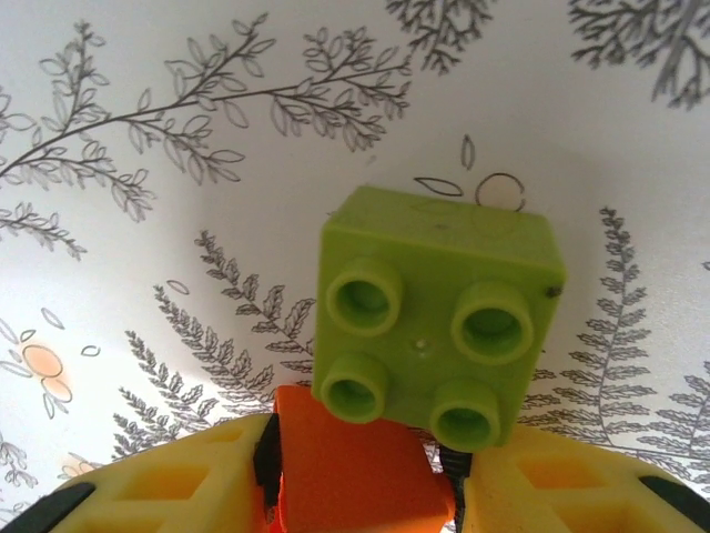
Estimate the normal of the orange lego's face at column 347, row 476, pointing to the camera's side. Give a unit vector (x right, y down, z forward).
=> (0.20, -0.76, -0.62)
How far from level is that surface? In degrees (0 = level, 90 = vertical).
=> 81°.
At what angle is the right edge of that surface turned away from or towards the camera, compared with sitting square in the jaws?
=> Away by 13°.
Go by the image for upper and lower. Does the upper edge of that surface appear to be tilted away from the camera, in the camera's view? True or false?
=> True.
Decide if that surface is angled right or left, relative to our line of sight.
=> Right.
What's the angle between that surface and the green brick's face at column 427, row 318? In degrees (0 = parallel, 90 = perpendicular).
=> 77°.
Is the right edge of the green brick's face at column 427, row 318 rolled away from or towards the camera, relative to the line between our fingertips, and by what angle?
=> Towards by 14°.
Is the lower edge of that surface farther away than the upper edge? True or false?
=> True.
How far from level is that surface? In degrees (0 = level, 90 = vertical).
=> 4°.
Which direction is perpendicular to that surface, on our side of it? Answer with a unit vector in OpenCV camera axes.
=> (-0.24, 0.38, -0.90)
